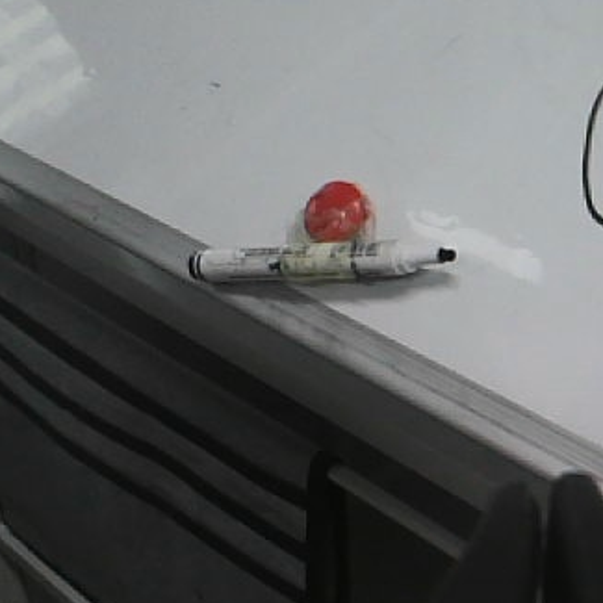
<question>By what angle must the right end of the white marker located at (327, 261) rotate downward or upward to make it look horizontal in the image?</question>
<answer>turn it down by 3 degrees</answer>
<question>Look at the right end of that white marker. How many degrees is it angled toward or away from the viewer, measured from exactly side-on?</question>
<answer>toward by 38 degrees</answer>
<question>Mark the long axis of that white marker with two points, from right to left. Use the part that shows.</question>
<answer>(455, 255) and (188, 268)</answer>
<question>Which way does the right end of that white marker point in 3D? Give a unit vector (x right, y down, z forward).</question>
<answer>(0.78, -0.03, -0.63)</answer>
